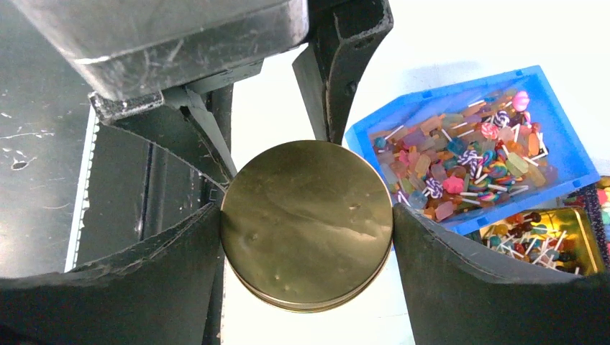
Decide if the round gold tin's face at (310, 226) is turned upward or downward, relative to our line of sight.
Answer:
upward
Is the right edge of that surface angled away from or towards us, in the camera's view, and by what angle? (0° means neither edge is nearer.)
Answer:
towards us by 3°
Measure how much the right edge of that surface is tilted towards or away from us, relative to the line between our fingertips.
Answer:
towards us by 2°
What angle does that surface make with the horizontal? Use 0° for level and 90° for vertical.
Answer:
18°
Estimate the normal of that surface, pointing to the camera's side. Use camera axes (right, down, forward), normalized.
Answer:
[-0.06, -0.43, -0.90]
